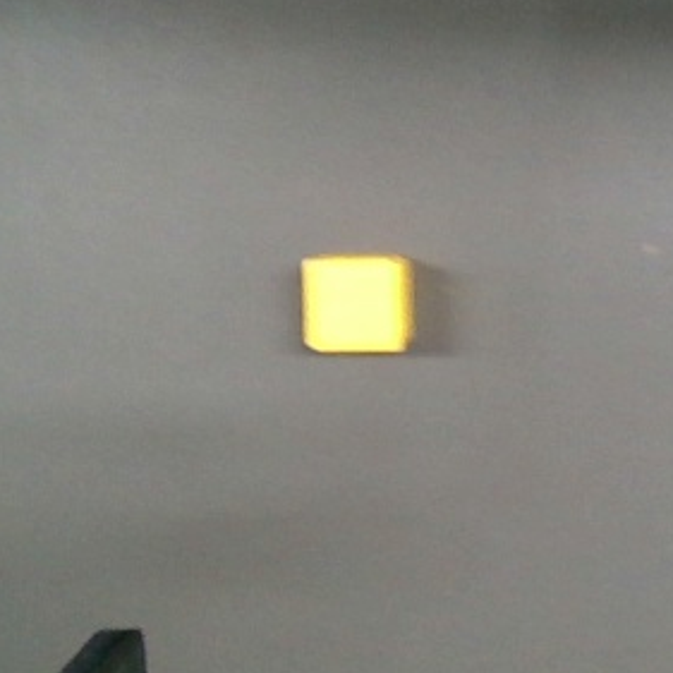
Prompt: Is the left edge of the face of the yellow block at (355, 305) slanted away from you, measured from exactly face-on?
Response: Yes.

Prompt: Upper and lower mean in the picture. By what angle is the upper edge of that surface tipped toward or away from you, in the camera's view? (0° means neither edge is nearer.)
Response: 5 deg toward.

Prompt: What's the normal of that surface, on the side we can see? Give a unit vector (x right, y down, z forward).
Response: x=-0.19, y=0.11, z=-0.98

